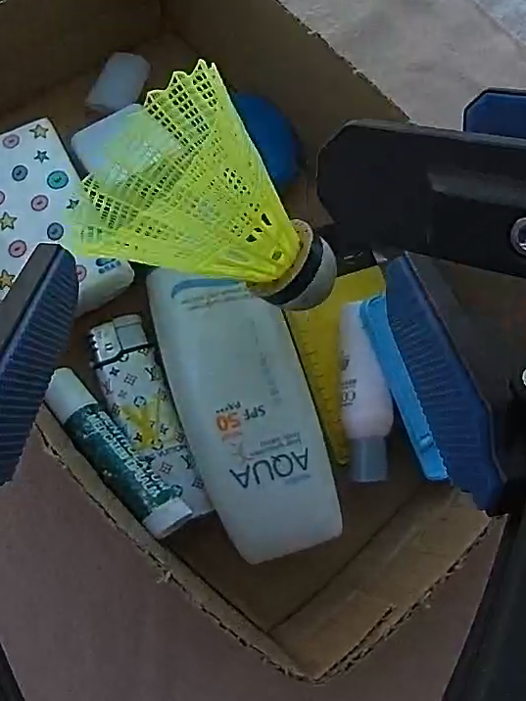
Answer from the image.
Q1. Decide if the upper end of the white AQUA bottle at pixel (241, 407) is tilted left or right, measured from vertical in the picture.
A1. left

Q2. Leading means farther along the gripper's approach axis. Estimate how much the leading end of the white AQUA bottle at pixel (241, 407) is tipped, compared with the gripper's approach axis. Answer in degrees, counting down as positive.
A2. -41

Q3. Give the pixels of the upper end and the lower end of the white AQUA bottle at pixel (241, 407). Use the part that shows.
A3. (191, 258) and (295, 552)

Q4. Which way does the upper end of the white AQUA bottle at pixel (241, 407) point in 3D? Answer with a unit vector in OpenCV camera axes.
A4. x=-0.33, y=-0.93, z=0.14

